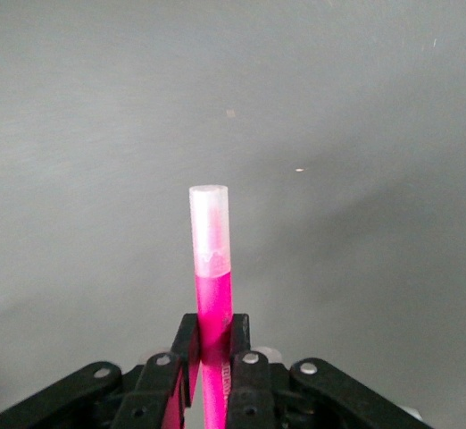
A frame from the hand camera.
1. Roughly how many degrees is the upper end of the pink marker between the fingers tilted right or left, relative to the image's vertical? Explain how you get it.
Ends: upper (208, 185); lower (219, 428)
Result: 3° left
